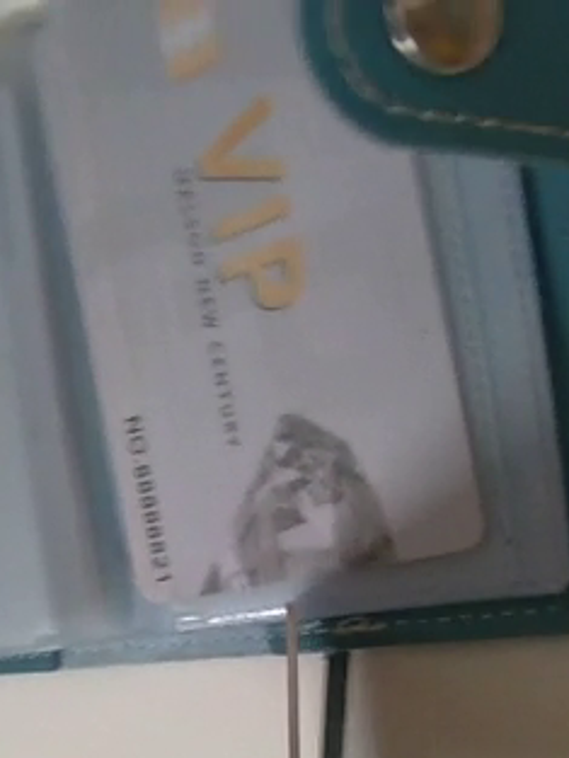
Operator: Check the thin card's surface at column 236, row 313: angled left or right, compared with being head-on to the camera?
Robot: Left
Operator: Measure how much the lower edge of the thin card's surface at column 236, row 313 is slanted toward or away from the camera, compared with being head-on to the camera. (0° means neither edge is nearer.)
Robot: Toward by 6 degrees
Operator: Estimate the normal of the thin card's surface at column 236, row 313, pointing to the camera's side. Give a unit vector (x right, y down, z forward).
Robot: x=-0.49, y=-0.03, z=-0.87
